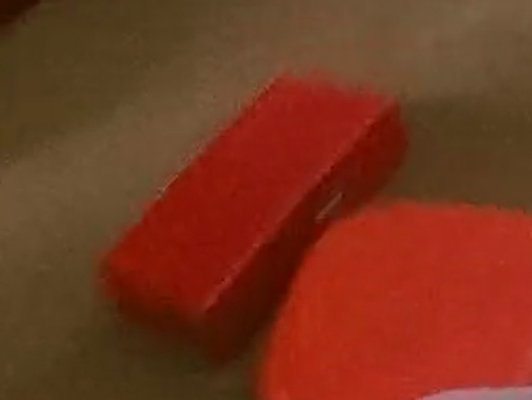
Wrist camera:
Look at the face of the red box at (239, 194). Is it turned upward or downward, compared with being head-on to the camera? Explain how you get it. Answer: Normal (right, down, forward): x=-0.25, y=-0.66, z=-0.70
Result: Upward
